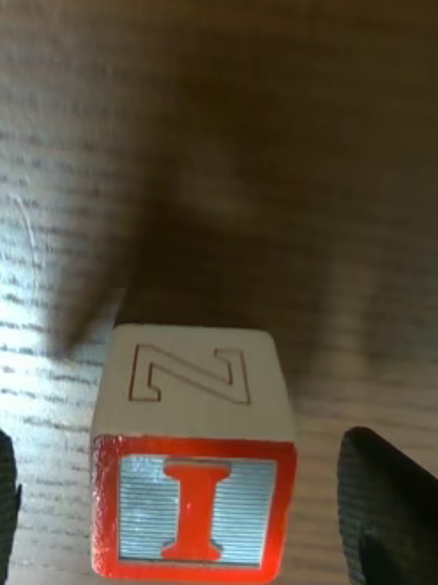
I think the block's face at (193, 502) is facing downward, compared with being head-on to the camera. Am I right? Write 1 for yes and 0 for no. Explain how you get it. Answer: Normal (right, down, forward): (0.05, 0.39, -0.92)
Result: 1
